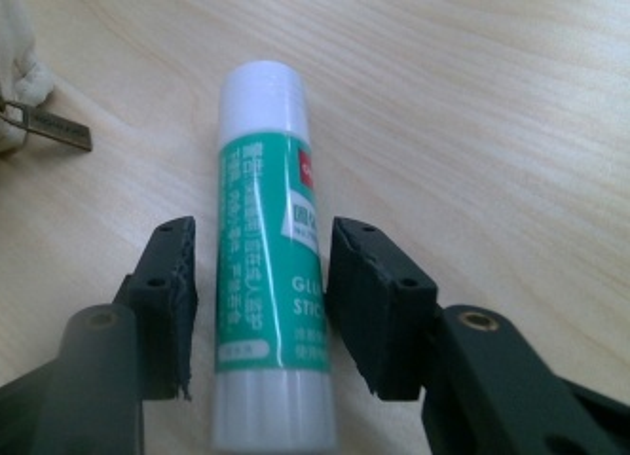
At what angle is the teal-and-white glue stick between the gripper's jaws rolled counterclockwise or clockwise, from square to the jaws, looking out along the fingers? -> 0 deg.
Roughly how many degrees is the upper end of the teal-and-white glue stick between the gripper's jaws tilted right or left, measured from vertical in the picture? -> Left by 3 deg.
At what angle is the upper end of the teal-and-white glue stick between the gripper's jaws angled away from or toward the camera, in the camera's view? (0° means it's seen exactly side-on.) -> Away by 27 deg.
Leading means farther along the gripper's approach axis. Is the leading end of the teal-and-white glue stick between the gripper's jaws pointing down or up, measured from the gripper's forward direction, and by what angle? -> Up by 46 deg.
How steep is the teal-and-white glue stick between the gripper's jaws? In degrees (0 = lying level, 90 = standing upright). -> 0 deg.
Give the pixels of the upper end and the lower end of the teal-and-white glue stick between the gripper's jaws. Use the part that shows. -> 262,62 and 280,453
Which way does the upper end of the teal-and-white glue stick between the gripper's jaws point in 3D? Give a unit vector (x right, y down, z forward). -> x=-0.09, y=-0.90, z=0.42
